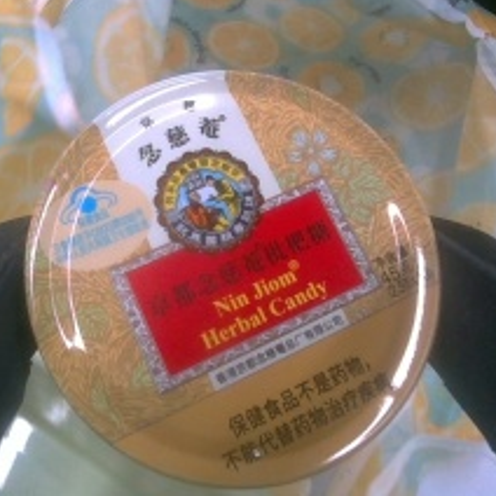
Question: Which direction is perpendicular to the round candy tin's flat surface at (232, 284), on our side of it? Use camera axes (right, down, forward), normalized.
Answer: x=0.18, y=-0.13, z=-0.98

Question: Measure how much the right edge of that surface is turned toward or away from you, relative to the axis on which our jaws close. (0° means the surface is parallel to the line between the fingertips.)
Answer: Away by 2 degrees.

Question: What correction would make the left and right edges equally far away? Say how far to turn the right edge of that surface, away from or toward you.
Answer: Turn it toward me by 8 degrees.

